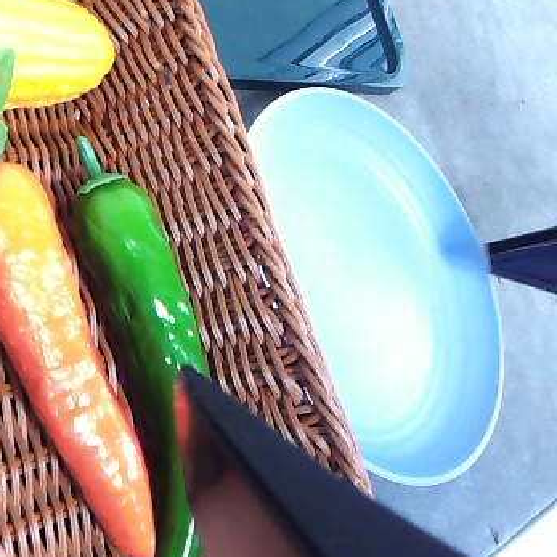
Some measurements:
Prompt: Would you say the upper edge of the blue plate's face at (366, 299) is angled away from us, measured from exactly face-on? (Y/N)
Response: Y

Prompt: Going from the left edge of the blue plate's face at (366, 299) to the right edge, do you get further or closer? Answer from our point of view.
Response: further

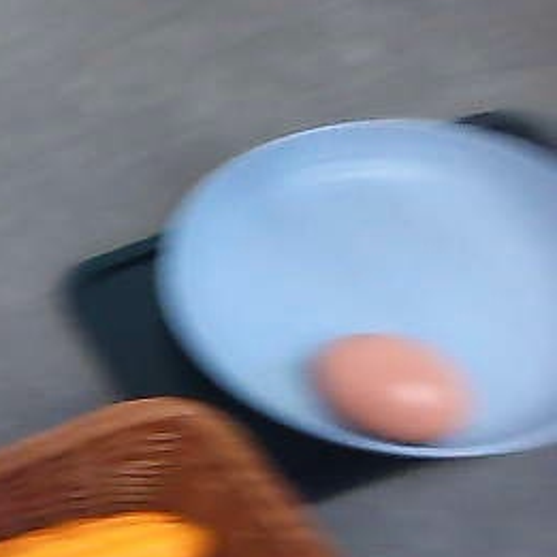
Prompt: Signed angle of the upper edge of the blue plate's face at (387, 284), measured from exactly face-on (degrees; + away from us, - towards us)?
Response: 41

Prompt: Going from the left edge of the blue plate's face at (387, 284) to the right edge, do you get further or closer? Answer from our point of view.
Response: further

